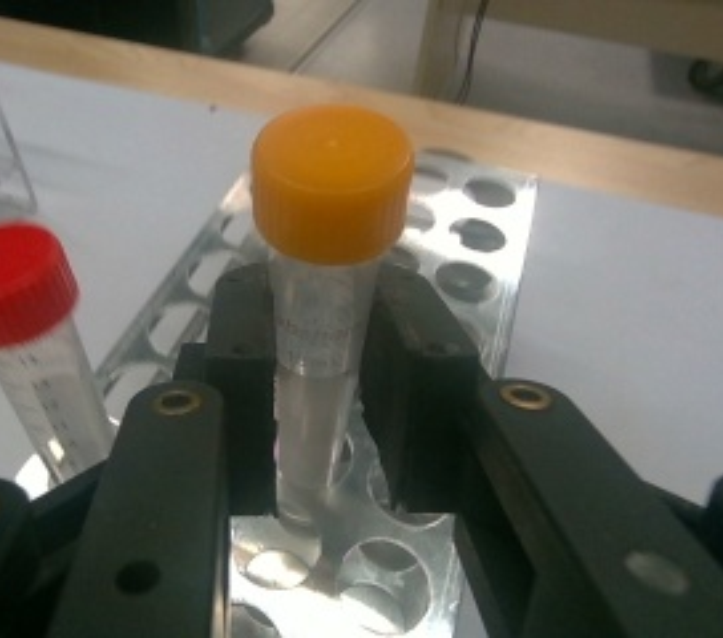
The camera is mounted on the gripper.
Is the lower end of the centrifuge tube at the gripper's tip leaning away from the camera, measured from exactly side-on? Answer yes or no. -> Yes
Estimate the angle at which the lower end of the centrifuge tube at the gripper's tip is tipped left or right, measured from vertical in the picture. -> 4° left
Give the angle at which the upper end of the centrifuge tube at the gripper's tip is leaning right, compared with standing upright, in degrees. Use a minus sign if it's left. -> -1
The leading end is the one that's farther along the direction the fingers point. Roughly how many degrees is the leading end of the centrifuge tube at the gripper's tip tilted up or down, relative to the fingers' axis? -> 55° down
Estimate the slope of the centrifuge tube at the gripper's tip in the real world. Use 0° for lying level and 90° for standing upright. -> 86°
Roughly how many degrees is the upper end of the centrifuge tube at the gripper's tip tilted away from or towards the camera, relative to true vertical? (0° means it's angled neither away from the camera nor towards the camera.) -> 4° towards
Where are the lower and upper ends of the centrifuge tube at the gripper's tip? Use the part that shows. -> (307, 488) and (335, 106)
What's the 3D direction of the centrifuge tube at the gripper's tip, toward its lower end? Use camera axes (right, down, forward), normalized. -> x=-0.10, y=0.60, z=0.80
